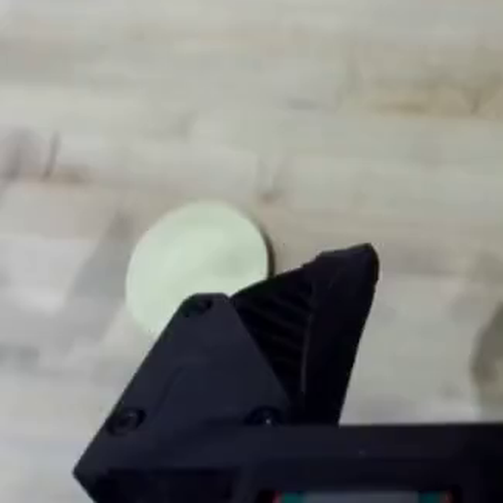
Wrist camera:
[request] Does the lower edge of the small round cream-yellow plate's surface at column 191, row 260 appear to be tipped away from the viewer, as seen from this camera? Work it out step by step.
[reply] Normal (right, down, forward): (-0.51, -0.16, -0.84)
Result: No
